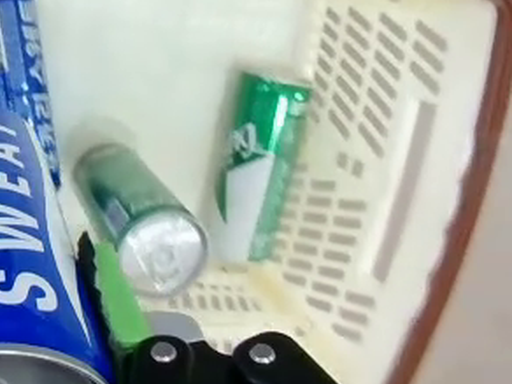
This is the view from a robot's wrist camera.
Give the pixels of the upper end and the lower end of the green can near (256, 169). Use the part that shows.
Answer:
(275, 73) and (233, 263)
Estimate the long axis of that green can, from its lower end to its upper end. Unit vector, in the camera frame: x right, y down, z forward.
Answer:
(0.22, -0.94, -0.26)
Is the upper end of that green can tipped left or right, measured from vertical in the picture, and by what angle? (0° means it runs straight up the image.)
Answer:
Right by 12°.
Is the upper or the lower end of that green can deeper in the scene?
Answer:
Lower.
